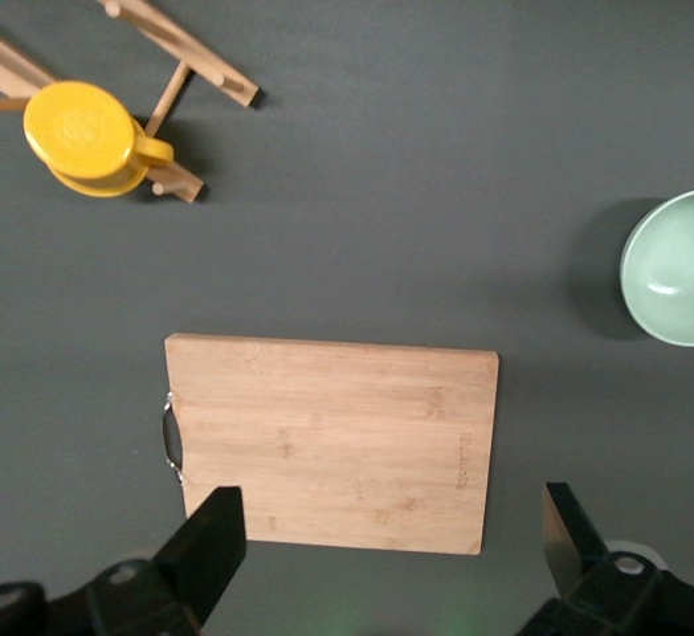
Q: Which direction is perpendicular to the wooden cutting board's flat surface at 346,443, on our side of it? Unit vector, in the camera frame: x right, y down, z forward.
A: (-0.19, 0.29, -0.94)
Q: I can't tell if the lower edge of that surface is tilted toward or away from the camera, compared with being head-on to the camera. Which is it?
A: Away from the camera
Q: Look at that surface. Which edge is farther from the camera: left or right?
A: The left edge
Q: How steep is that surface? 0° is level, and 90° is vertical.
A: 1°
